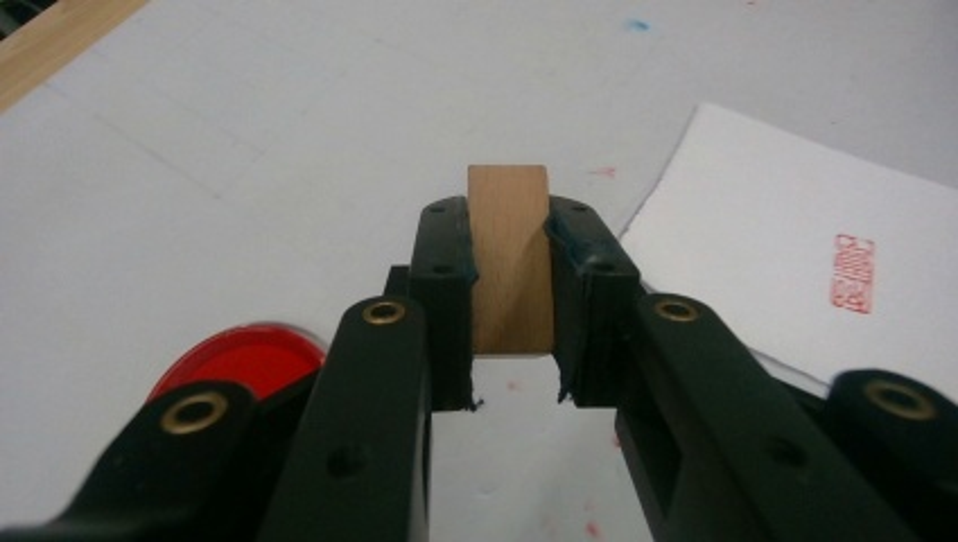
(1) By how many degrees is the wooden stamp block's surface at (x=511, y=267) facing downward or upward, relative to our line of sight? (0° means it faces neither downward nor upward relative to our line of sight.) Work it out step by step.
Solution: Normal (right, down, forward): [0.04, -0.15, -0.99]
Result: 9° up
